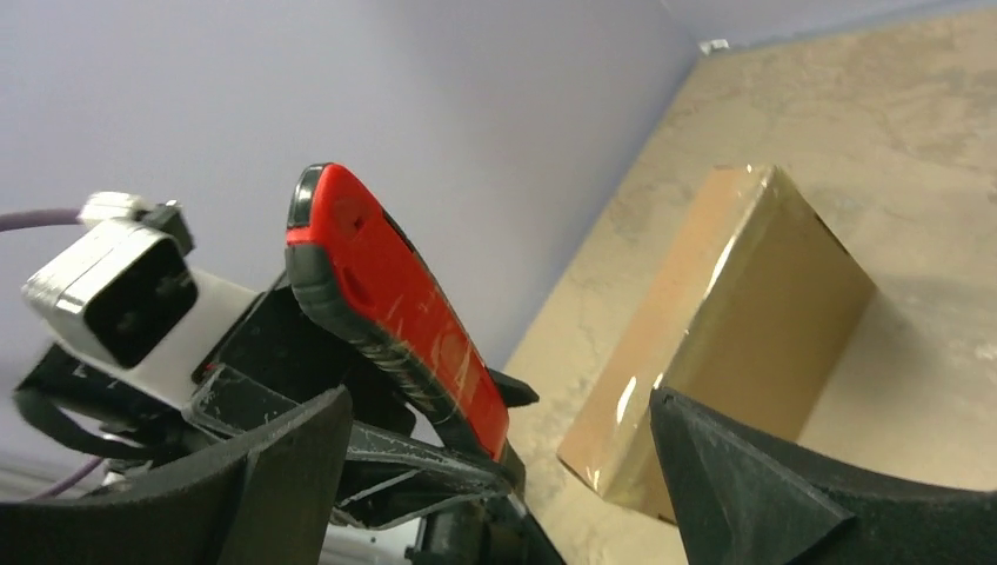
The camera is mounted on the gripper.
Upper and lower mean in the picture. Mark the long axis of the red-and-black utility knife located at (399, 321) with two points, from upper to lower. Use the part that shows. (289, 179) and (505, 455)
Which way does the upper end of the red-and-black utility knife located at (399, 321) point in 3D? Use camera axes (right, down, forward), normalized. (-0.36, -0.68, -0.64)
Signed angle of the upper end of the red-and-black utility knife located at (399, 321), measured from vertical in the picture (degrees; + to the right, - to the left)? -38
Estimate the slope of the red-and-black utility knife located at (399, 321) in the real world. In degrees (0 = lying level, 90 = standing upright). 62 degrees.
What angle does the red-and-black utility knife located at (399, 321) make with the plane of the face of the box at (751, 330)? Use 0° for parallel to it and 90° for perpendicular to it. 16 degrees.
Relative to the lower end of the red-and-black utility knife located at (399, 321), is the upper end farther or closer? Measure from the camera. Closer.
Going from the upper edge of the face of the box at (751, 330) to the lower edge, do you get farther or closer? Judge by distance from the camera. Farther.
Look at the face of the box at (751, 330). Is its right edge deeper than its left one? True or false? True.
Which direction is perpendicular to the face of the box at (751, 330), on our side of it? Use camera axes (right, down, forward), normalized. (0.45, 0.17, -0.88)
